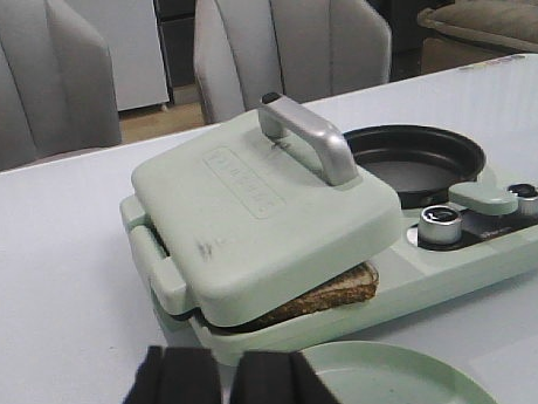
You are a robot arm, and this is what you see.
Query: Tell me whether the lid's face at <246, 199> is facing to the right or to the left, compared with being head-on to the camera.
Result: Left.
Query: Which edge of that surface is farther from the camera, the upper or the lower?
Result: The upper edge.
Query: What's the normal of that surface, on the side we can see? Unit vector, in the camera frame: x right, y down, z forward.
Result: (-0.28, -0.79, -0.55)
